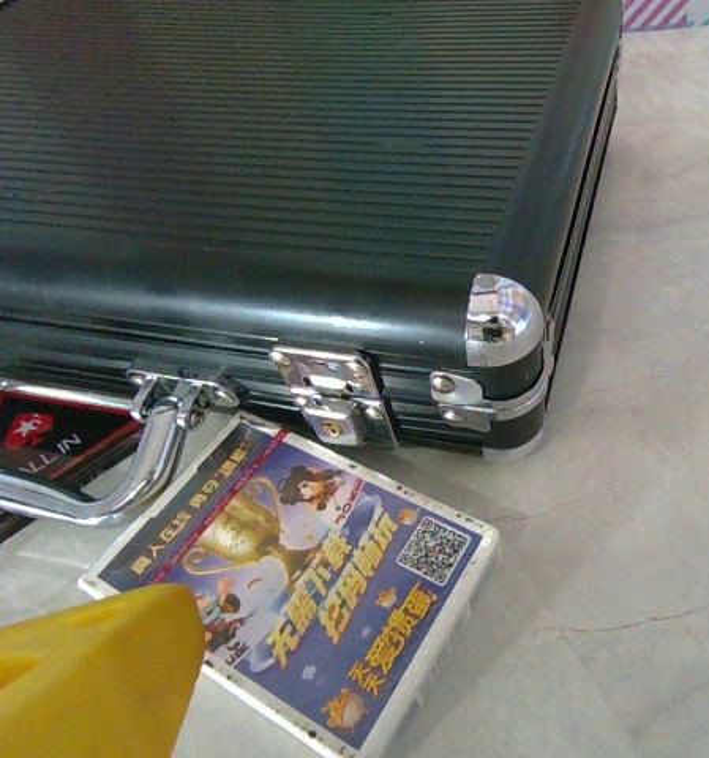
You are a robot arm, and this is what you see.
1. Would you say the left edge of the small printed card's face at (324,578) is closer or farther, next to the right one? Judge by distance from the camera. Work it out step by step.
Normal (right, down, forward): [-0.24, -0.62, -0.74]
Result: Farther
